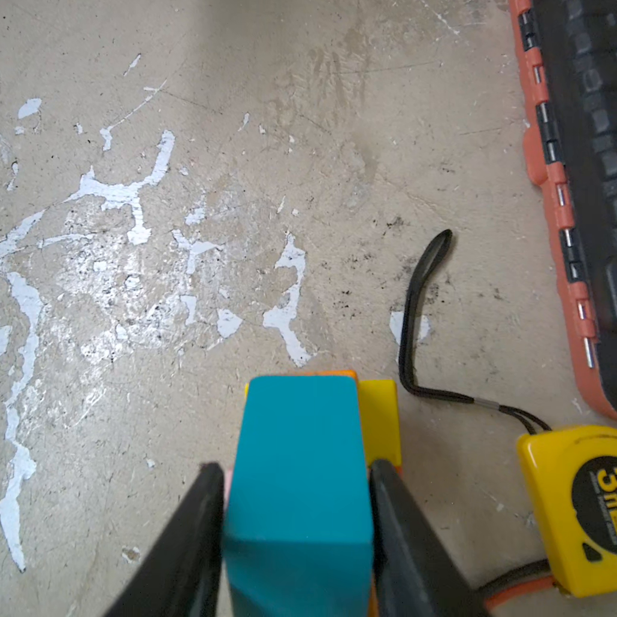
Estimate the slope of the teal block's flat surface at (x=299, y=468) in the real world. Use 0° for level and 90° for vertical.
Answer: 46 degrees
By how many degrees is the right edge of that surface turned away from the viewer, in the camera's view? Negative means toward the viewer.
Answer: 0
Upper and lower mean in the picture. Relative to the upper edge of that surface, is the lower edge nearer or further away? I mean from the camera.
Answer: nearer
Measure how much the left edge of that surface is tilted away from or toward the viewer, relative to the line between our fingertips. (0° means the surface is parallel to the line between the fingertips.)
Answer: 1 degree away
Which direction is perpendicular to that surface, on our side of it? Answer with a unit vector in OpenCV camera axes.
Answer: [0.01, -0.83, -0.55]
